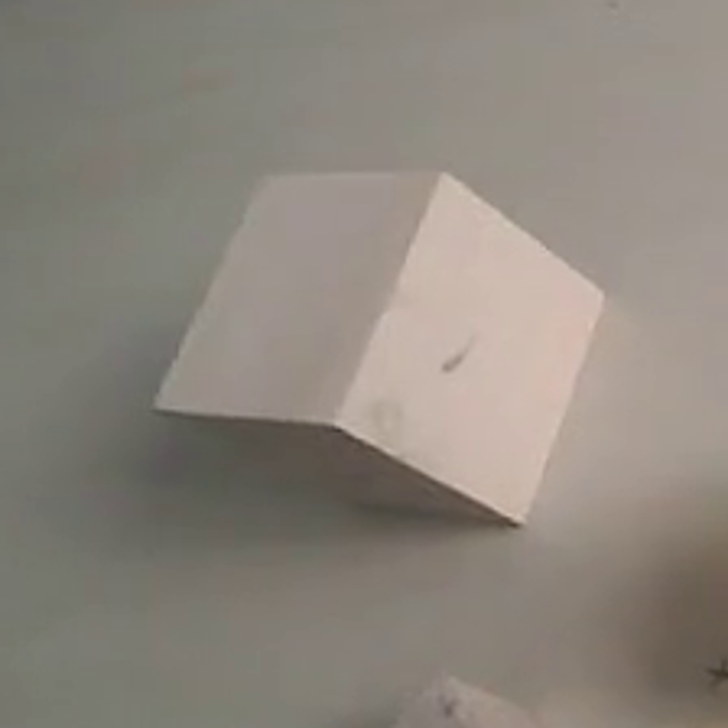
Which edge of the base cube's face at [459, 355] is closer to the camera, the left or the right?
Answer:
the left edge
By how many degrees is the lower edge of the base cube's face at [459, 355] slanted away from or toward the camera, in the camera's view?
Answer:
away from the camera by 3°
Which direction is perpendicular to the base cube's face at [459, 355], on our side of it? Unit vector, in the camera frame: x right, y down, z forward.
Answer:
[0.72, 0.04, -0.69]
